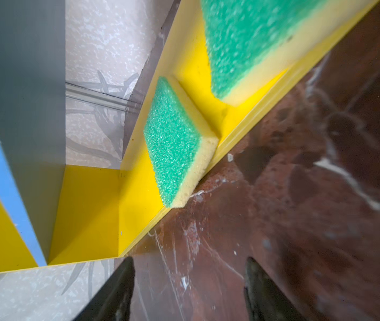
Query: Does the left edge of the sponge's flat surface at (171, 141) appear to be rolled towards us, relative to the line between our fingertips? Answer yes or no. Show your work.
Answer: Normal (right, down, forward): (-0.84, -0.09, -0.53)
Line between the fingertips: (1.00, 0.00, 0.03)
Result: no
